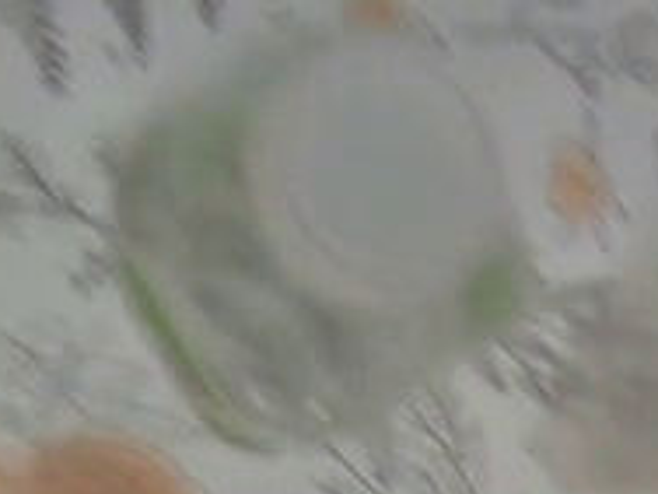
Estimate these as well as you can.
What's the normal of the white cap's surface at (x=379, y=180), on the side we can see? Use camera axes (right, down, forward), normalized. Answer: [0.08, 0.00, -1.00]
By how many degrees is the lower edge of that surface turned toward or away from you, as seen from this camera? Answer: 2° toward me
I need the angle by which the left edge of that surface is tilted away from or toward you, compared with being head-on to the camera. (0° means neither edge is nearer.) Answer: 6° toward me
